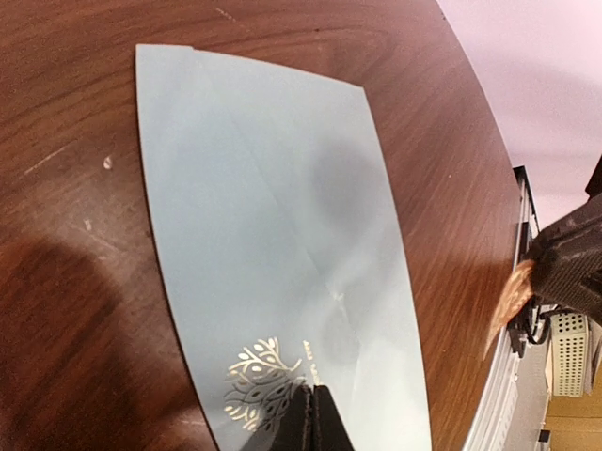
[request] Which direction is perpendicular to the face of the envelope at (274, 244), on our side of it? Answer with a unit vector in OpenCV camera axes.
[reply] x=0.64, y=-0.17, z=-0.75
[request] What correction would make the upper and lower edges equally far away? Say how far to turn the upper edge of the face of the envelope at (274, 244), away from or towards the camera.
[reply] turn it towards the camera by 9°
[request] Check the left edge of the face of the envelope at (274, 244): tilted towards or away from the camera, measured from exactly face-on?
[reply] towards
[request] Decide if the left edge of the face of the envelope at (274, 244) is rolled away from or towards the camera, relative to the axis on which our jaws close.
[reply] towards
